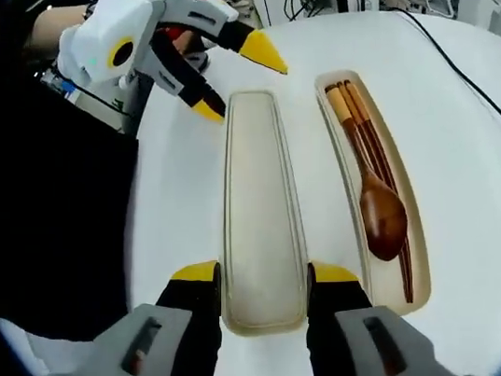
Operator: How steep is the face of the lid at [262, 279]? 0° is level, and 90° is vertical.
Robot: 23 degrees
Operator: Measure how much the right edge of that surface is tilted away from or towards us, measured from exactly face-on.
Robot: away from us by 3 degrees
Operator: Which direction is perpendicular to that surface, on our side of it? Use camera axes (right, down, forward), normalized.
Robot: [-0.01, -0.51, -0.86]
